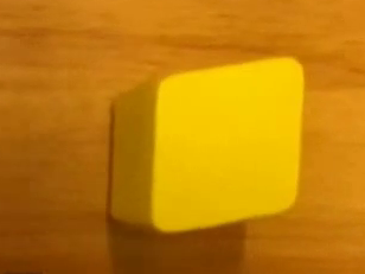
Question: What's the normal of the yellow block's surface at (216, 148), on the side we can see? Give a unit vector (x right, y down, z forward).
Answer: (0.15, -0.04, -0.99)

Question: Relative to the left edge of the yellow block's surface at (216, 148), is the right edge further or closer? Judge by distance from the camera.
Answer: Further.

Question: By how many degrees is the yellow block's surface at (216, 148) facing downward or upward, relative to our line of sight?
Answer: Up by 2°.

